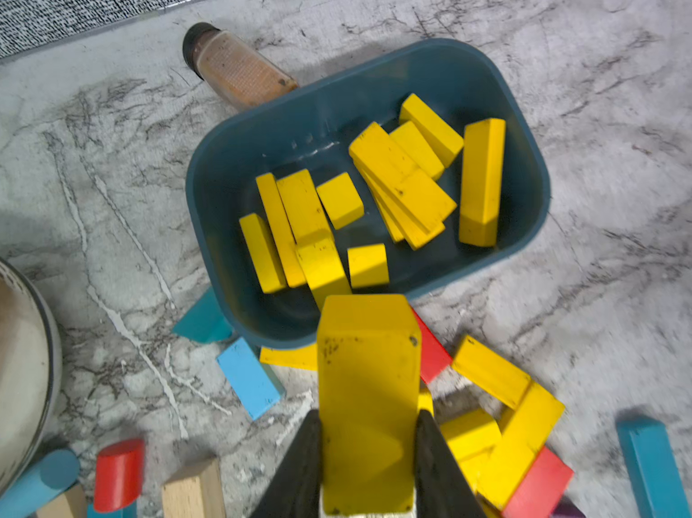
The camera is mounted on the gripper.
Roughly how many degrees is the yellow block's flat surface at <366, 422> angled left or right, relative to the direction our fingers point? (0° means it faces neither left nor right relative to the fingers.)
0°.

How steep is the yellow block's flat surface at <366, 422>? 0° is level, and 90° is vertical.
17°.

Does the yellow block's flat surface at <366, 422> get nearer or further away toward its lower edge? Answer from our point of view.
Further away.

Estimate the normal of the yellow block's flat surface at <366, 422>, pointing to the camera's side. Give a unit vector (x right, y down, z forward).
(-0.05, 0.18, -0.98)

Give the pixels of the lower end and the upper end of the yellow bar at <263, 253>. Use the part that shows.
<276, 291> and <249, 214>

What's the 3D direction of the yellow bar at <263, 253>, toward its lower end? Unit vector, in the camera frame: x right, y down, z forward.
(0.37, 0.92, -0.10)

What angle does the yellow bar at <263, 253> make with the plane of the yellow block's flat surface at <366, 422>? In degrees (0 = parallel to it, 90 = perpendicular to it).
14°.

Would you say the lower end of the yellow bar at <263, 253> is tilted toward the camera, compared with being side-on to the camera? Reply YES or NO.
YES

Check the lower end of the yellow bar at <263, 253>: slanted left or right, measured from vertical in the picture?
Right.

